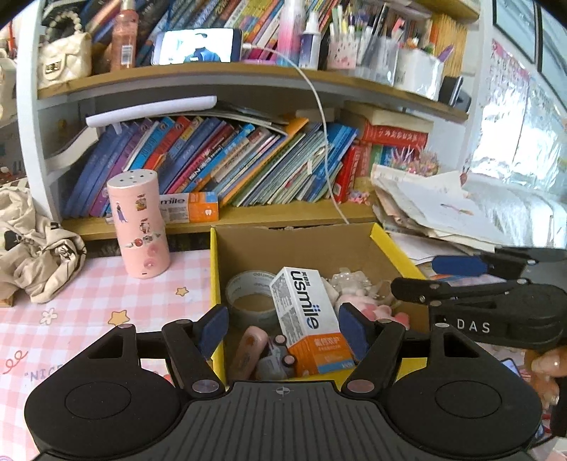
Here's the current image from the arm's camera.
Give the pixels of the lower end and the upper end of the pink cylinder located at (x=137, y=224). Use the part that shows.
(x=151, y=277) and (x=127, y=171)

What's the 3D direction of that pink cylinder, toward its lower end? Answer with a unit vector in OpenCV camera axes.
x=-0.06, y=0.87, z=0.49

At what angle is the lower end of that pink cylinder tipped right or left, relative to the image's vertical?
right by 13 deg

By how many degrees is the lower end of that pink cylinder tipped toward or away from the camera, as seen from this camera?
away by 26 deg

